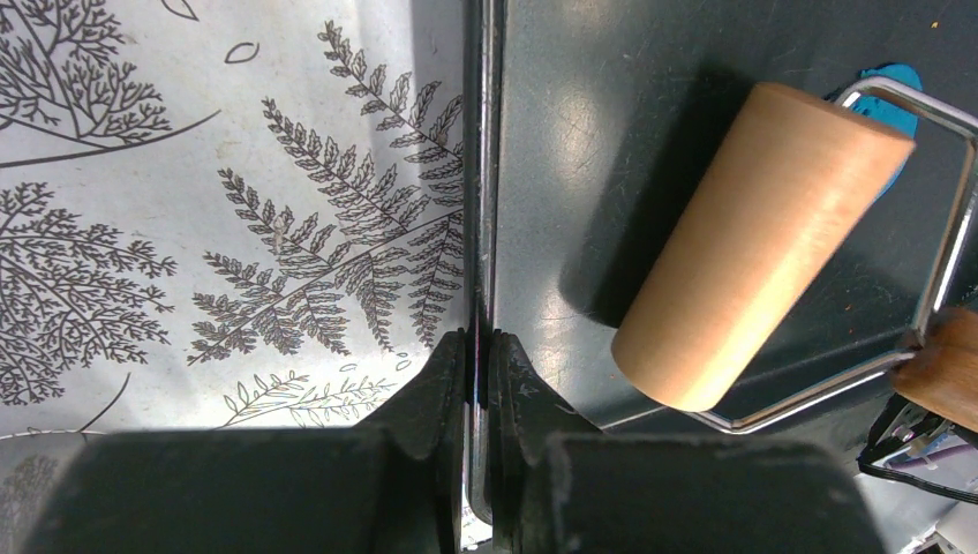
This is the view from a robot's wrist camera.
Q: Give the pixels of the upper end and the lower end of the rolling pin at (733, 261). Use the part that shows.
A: (835, 104) and (645, 394)
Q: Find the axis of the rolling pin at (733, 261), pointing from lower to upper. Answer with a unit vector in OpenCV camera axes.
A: x=0.29, y=-0.81, z=-0.51
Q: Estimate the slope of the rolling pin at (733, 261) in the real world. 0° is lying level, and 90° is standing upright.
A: 3 degrees
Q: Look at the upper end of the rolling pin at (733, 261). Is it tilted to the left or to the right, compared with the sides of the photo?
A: Right
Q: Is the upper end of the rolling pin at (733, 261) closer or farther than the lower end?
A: Closer
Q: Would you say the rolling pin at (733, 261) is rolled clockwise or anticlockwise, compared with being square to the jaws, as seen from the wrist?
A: Clockwise
